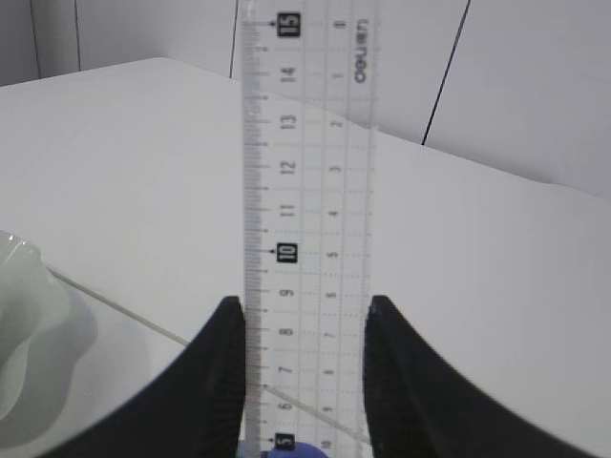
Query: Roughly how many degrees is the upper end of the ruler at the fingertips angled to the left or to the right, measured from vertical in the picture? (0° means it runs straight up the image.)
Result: 0 degrees
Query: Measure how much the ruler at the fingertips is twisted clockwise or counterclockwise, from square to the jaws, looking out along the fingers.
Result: 0 degrees
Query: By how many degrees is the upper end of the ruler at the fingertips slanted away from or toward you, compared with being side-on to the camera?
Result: 15 degrees toward
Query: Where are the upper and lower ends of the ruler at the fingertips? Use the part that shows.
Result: (305, 0) and (306, 457)
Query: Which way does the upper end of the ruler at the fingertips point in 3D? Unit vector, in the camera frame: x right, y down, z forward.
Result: [0.00, -0.98, -0.22]
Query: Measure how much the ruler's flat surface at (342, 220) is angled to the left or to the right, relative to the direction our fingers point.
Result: 3 degrees left
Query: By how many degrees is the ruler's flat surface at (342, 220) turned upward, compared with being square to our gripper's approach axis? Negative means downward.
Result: 14
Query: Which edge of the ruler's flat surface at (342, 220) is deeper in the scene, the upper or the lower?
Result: Lower
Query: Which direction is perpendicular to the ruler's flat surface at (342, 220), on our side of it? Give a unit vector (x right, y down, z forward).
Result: [-0.02, 0.22, -0.98]
